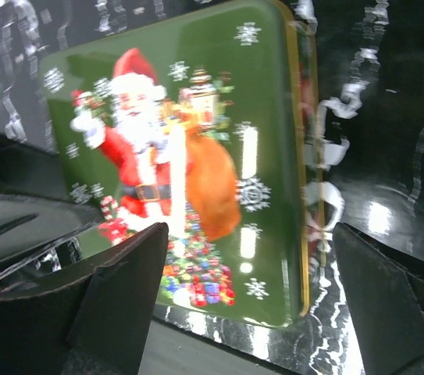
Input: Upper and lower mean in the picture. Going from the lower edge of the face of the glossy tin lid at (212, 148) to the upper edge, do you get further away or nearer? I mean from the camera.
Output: nearer
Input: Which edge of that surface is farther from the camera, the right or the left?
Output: left
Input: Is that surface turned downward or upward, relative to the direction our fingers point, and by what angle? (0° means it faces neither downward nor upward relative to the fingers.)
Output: 32° up
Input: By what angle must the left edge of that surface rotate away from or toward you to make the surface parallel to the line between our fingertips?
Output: turn it 24° toward me
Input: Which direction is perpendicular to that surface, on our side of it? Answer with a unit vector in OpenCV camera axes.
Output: [-0.51, 0.28, -0.81]
